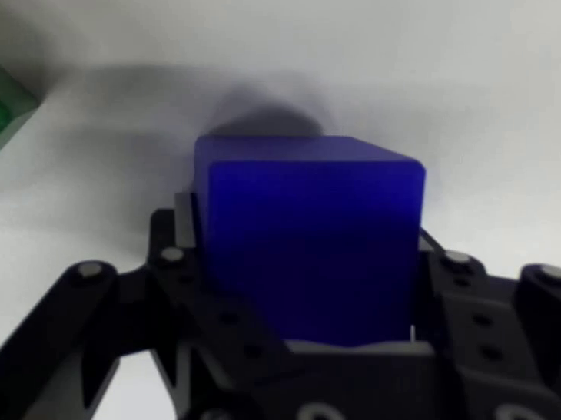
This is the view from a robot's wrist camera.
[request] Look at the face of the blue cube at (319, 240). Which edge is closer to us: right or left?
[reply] The left edge.
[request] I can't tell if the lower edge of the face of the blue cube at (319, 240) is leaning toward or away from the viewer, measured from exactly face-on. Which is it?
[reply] Away from the viewer.
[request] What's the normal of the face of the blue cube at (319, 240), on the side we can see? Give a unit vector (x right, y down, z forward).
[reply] x=0.24, y=0.27, z=-0.93
